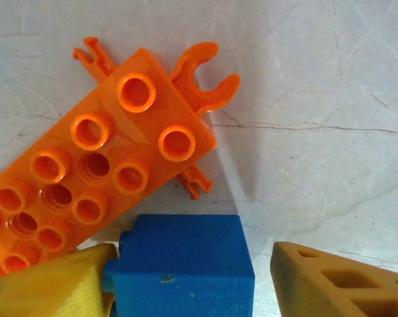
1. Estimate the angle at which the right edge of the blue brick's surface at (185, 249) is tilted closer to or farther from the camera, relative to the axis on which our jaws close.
0 deg
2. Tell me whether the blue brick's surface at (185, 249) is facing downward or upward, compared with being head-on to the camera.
upward
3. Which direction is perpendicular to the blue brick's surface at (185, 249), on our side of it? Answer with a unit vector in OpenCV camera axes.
[0.00, -0.95, -0.32]
